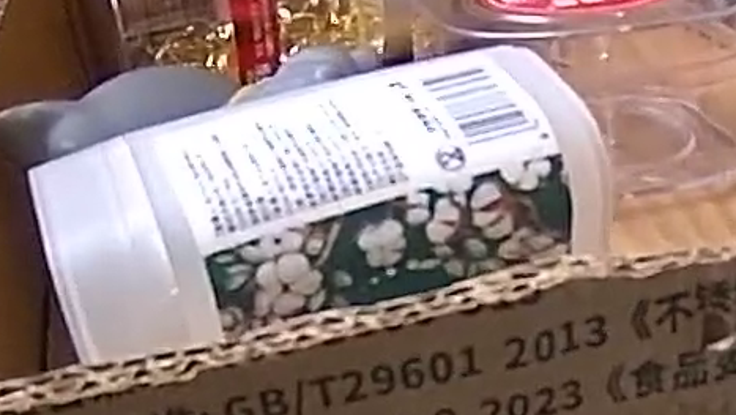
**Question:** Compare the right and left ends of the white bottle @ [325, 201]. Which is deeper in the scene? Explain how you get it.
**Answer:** Ends: right [602, 131]; left [53, 284]
Axis, left to right (right, down, forward): x=0.94, y=-0.26, z=0.24
Result: The right end

